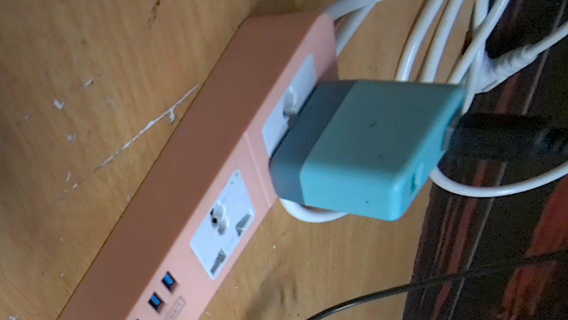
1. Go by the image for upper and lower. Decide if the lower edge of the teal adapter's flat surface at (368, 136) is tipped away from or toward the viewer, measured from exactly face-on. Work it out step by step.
Normal (right, down, forward): (-0.13, -0.59, -0.80)
Result: Toward
